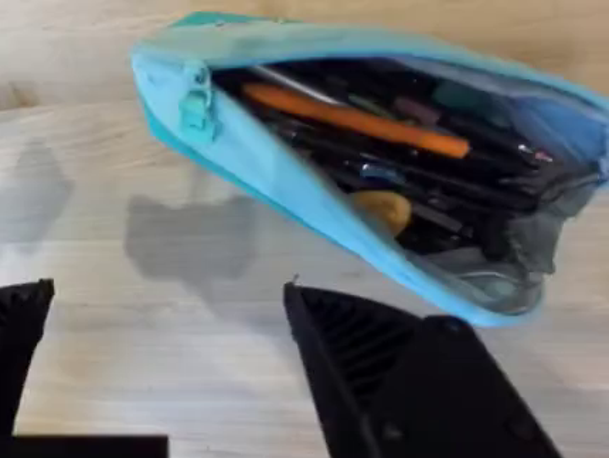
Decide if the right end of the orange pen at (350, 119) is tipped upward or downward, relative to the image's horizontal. downward
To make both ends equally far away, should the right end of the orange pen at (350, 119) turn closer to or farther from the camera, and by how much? turn it 4° closer to the camera
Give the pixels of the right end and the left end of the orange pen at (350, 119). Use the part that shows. (469, 151) and (242, 90)
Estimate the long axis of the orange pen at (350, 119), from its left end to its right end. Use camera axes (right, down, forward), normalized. [0.95, 0.31, 0.06]
